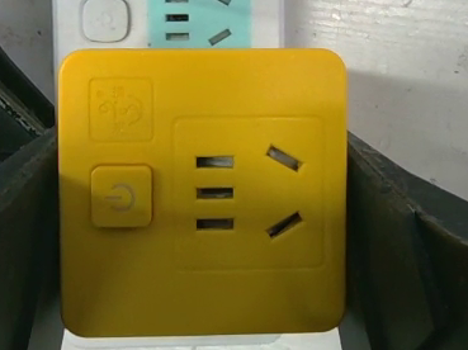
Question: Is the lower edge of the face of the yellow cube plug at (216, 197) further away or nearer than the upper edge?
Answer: Further away.

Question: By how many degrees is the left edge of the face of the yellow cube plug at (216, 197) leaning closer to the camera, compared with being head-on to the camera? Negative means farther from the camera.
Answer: 1

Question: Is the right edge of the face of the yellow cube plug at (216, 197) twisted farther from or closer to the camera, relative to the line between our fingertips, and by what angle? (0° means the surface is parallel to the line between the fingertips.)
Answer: Farther by 1 deg.

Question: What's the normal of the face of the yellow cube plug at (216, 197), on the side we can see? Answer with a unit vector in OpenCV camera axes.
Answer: (0.05, 0.19, -0.98)

